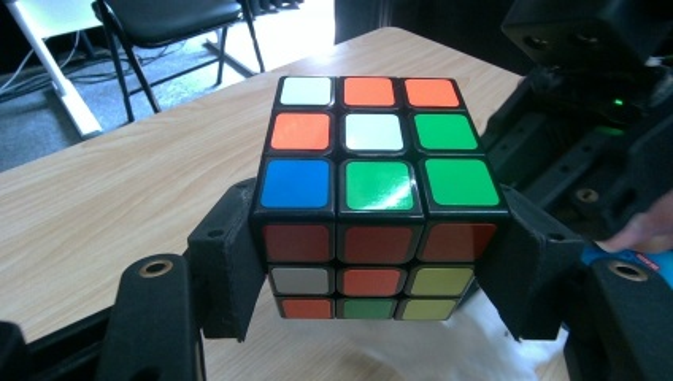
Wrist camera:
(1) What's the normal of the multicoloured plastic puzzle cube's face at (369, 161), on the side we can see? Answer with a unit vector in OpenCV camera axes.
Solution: [0.02, -0.62, -0.78]
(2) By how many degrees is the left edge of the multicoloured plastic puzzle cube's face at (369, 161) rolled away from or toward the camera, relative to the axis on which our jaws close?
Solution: Toward the camera by 1 degree.
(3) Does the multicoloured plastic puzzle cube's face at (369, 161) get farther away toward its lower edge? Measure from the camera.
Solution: No.
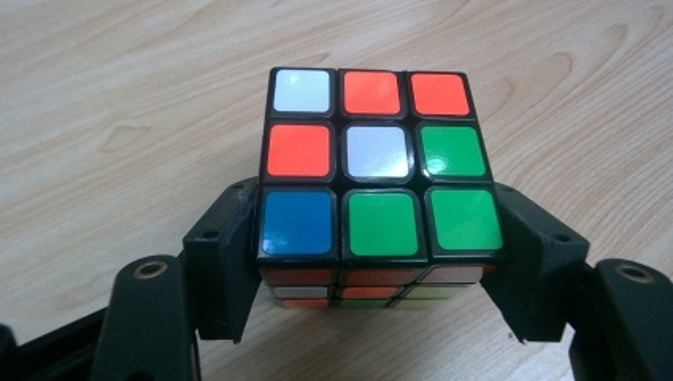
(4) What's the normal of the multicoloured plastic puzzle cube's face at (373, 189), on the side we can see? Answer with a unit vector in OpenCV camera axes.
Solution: [0.03, -0.41, -0.91]
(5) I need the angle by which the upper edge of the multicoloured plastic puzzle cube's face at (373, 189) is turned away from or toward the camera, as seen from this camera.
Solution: Away from the camera by 24 degrees.
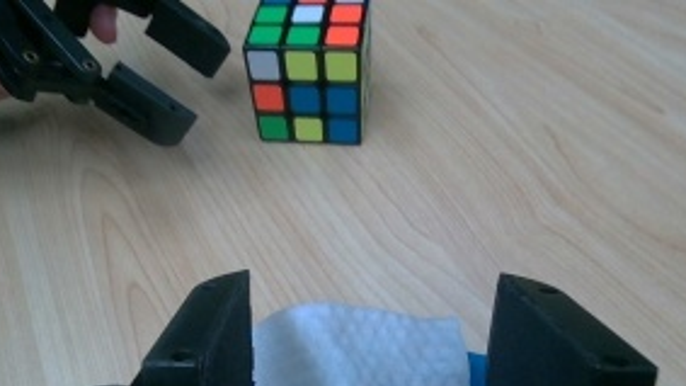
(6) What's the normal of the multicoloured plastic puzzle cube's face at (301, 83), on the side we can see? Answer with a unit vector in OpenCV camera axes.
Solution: [-0.12, 0.70, -0.70]
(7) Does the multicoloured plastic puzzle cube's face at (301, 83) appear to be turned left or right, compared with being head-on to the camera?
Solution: Left.
